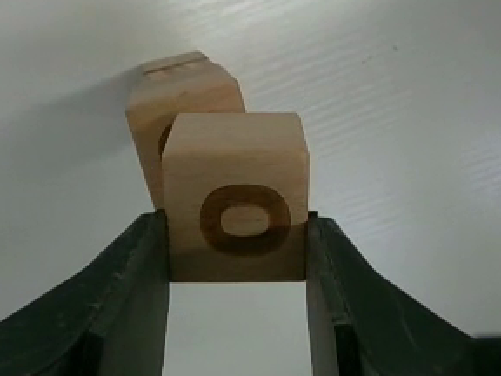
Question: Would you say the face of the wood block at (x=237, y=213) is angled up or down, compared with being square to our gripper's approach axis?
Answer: Up

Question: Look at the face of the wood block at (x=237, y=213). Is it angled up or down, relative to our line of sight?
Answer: Down

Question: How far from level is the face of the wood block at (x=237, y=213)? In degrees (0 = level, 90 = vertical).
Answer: 9°

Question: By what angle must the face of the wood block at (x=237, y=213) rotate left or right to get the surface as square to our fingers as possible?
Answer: Turn it 3° left

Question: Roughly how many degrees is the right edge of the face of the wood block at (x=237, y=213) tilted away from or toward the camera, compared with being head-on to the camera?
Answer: 0°

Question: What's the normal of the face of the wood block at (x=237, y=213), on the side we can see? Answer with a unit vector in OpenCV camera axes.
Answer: [0.02, 0.35, -0.94]

